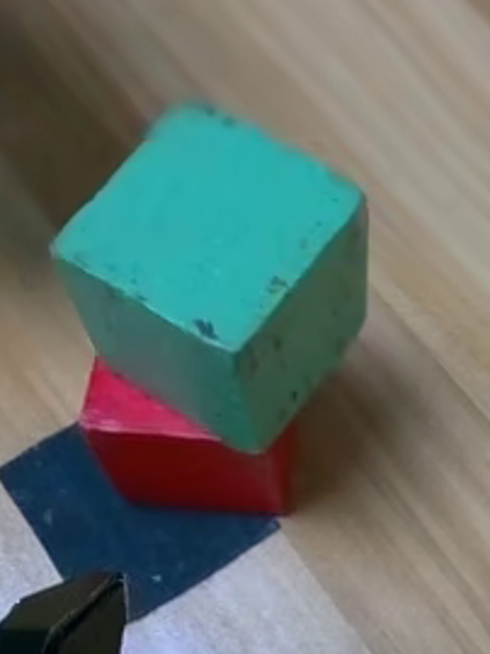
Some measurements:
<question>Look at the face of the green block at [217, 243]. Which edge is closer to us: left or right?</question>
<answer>Right</answer>
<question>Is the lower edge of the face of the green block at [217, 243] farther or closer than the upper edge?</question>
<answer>Closer</answer>
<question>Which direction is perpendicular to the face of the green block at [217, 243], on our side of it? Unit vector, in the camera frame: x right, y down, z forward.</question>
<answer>[-0.15, -0.53, -0.83]</answer>
